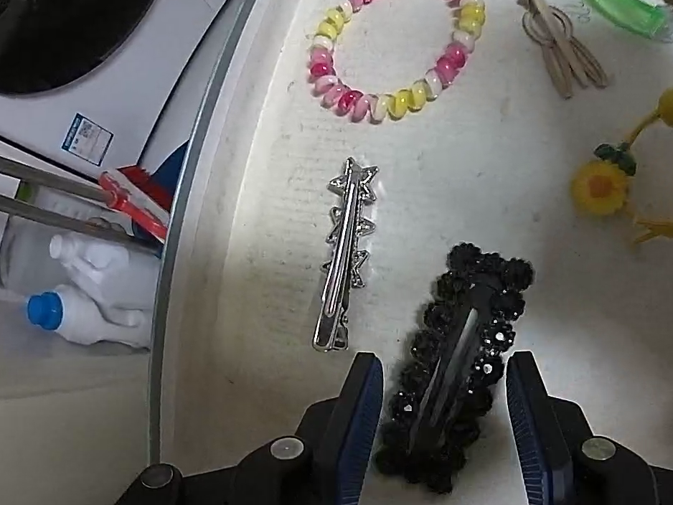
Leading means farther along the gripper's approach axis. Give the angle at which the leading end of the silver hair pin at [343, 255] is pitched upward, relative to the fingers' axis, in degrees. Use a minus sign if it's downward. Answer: 69
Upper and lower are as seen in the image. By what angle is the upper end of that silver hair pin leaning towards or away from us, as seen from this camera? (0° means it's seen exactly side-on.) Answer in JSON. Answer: {"direction": "away", "degrees": 4}
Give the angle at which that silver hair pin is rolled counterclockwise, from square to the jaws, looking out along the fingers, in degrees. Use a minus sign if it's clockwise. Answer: -8
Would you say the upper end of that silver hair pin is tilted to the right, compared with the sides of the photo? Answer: yes
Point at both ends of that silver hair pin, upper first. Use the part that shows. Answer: [359, 158] and [330, 352]
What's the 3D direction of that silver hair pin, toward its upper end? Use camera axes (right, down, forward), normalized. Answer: (0.15, -0.99, 0.07)
